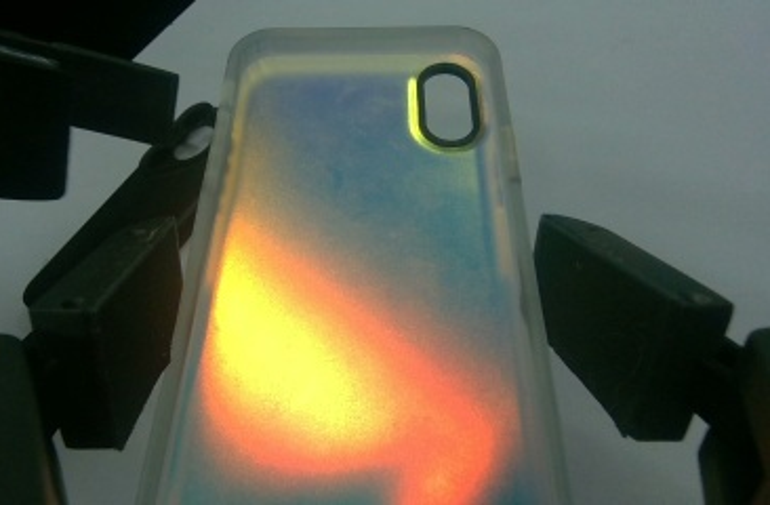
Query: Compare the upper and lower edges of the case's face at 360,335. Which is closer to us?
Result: the lower edge
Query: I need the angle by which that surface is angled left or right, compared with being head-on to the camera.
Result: 0 deg
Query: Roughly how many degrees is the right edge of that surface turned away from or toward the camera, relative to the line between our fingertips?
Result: 5 deg toward the camera
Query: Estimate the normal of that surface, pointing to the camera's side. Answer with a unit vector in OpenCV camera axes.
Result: x=0.05, y=-0.37, z=-0.93
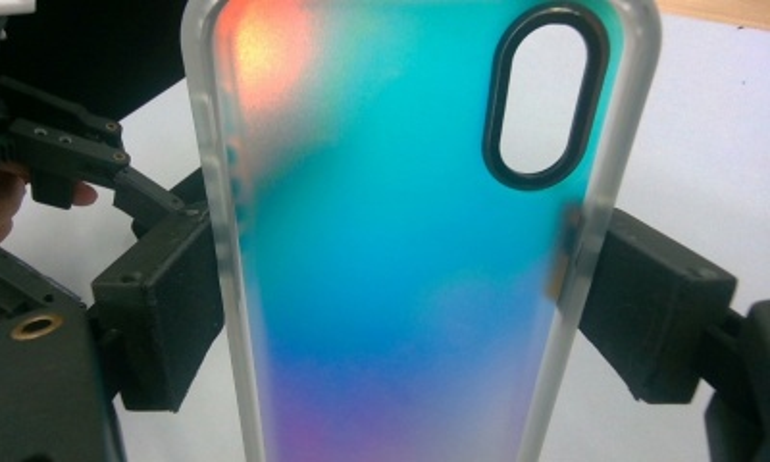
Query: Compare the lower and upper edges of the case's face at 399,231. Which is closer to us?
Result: the upper edge
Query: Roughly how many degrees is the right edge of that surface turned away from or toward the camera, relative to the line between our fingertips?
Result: 4 deg toward the camera
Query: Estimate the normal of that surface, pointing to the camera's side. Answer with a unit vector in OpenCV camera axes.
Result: x=-0.02, y=0.42, z=-0.91
